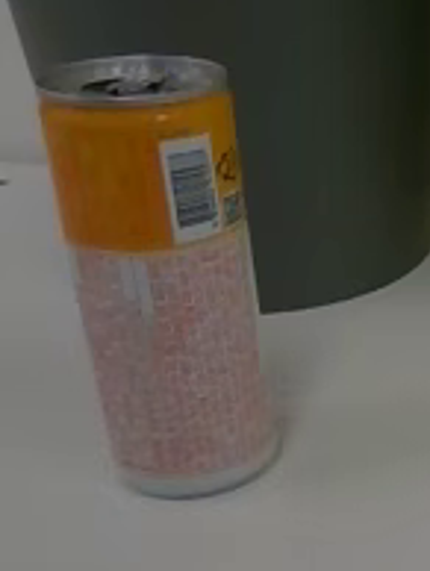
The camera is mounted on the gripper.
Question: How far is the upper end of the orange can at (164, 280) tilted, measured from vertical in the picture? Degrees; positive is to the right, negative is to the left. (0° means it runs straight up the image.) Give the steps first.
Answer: Ends: upper (127, 57); lower (201, 493)
Result: -10

